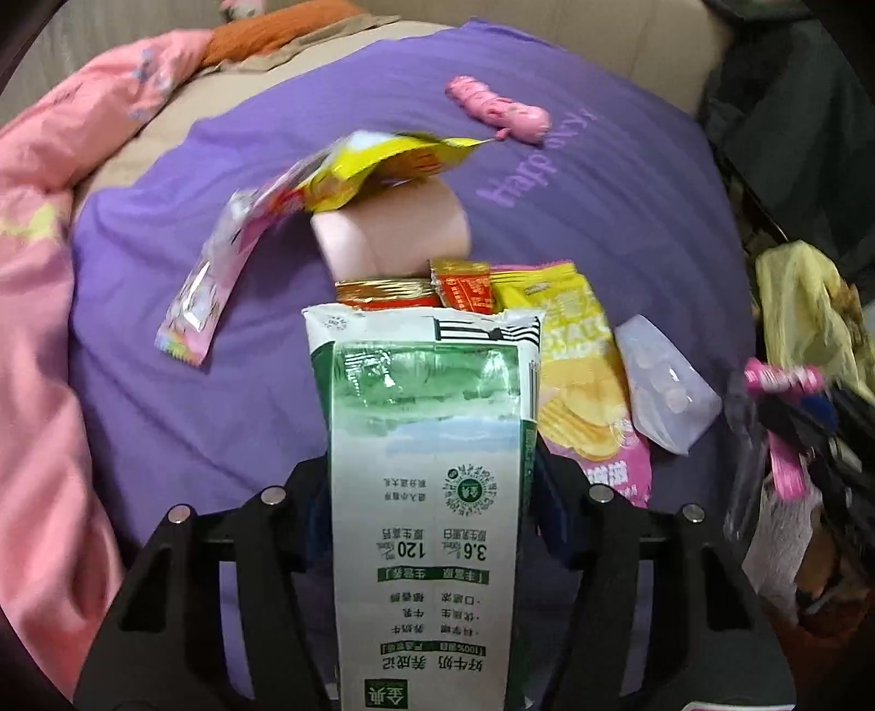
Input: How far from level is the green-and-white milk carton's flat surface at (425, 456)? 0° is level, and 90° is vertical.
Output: 8°.
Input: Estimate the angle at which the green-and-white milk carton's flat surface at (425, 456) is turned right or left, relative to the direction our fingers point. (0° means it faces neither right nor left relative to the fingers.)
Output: 0°.
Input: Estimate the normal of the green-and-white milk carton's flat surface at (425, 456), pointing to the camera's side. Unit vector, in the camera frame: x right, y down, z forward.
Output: [0.03, -0.28, -0.96]
